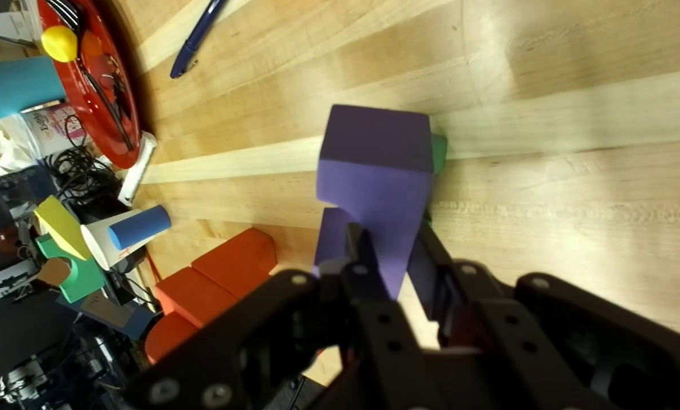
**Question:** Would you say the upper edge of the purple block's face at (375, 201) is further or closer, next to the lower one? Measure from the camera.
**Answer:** closer

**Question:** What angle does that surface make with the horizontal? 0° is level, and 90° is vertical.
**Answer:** 32 degrees

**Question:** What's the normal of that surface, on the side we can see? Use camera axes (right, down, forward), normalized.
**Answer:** (-0.16, 0.51, -0.85)

